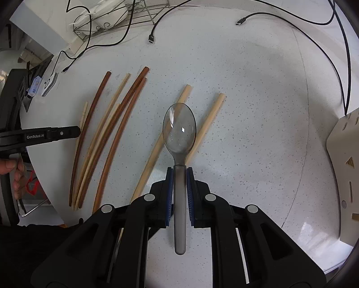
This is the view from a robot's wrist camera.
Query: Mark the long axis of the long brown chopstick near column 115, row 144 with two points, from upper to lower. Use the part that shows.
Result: column 145, row 77 and column 95, row 214
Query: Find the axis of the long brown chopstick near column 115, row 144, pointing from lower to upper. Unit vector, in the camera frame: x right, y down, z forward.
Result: [0.36, -0.93, 0.08]
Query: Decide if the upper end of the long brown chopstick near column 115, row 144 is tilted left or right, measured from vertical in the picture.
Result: Right.
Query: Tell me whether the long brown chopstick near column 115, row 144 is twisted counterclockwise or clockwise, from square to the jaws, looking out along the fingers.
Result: Clockwise.
